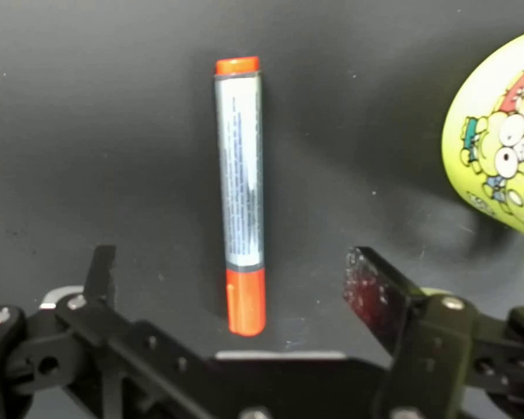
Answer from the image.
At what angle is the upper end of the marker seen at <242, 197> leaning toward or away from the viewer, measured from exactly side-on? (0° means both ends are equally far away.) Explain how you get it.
Ends: upper <235, 58>; lower <249, 335>
Axis, lower to upper (right, down, forward): [-0.03, -0.95, -0.32]
Result: 19 deg toward the viewer

